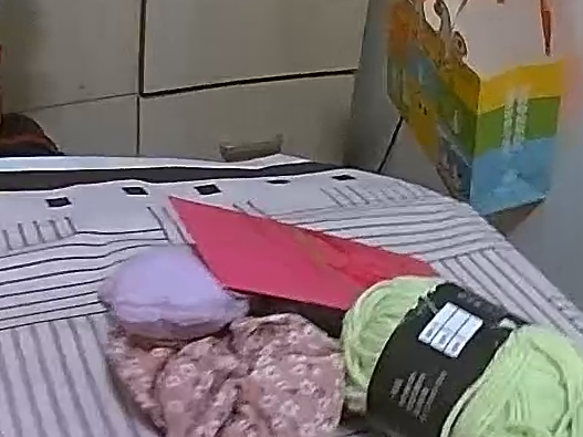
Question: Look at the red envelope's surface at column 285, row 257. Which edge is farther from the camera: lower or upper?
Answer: Upper.

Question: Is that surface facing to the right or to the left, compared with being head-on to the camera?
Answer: Right.

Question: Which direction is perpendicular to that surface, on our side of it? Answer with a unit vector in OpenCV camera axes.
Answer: x=0.41, y=-0.86, z=-0.30

